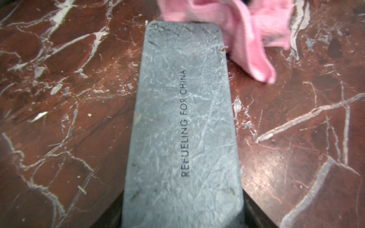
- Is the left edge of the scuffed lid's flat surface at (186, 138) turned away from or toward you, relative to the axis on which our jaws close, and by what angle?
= Toward by 2 degrees.
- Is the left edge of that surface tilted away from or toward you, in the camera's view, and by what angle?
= Toward by 3 degrees.
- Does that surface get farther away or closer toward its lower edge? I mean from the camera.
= Closer.
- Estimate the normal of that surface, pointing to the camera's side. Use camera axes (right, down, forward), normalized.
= [0.03, -0.35, -0.94]
